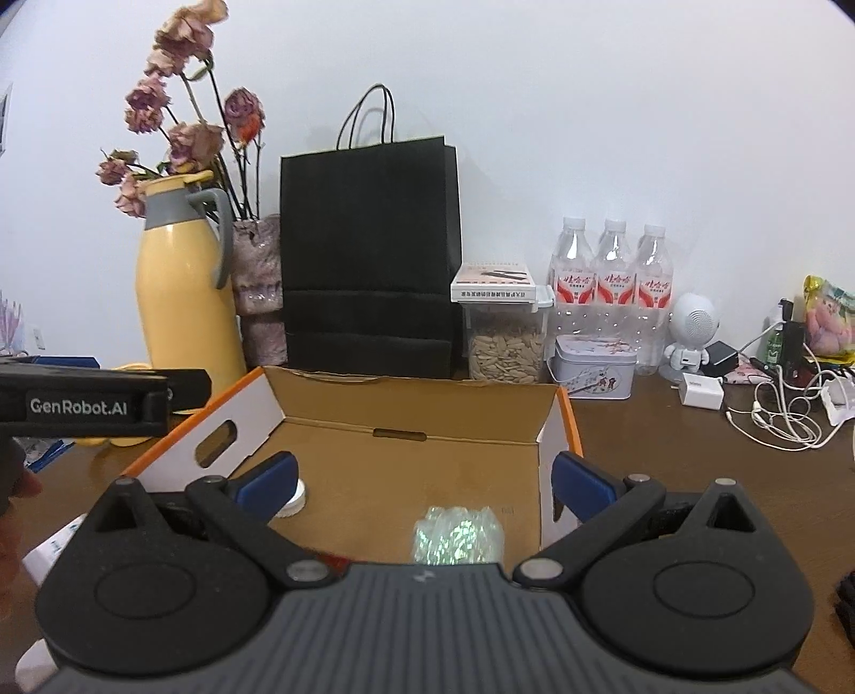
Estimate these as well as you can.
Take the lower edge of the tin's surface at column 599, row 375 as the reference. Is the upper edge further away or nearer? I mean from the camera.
nearer
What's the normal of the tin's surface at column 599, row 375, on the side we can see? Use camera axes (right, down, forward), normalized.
[-0.11, 0.27, -0.96]
